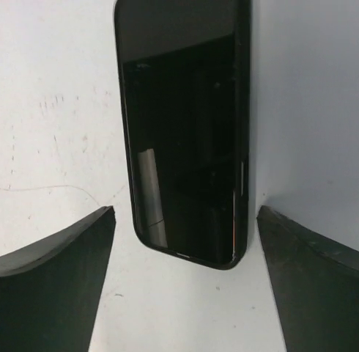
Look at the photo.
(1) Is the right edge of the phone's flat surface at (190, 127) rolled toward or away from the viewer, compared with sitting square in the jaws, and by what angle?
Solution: Toward by 33 degrees.
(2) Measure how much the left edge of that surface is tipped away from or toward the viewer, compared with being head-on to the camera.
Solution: Away by 33 degrees.
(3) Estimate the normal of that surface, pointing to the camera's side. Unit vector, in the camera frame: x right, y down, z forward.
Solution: [-0.57, 0.24, -0.79]
